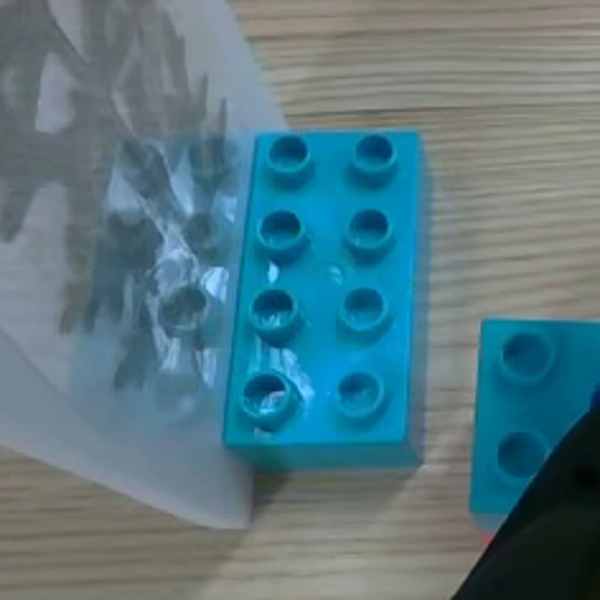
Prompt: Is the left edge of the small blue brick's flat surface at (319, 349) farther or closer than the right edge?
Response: farther

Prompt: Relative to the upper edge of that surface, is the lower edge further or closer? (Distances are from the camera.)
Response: closer

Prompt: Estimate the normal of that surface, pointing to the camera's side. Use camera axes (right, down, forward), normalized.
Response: [-0.26, -0.37, -0.89]

